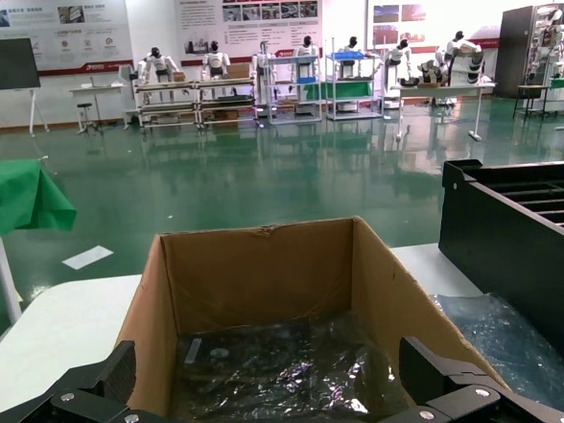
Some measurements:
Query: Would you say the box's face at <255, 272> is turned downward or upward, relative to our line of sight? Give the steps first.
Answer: Normal (right, down, forward): (0.15, 0.33, -0.93)
Result: Down.
